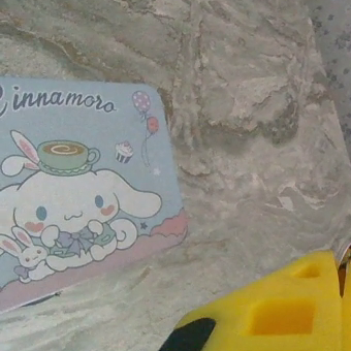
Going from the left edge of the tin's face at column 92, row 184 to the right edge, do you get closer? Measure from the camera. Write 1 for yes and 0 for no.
0
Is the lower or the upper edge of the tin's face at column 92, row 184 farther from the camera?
The upper edge
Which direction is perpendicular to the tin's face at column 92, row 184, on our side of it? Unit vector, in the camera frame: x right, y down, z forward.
x=0.65, y=-0.17, z=-0.74
